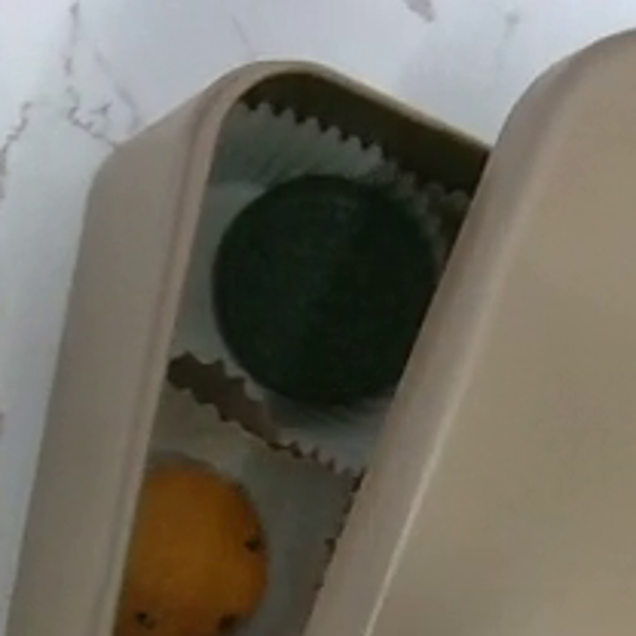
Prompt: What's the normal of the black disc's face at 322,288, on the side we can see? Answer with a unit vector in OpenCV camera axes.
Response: (0.13, 0.01, -0.99)

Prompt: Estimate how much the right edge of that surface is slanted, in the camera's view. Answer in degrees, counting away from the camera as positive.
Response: 8

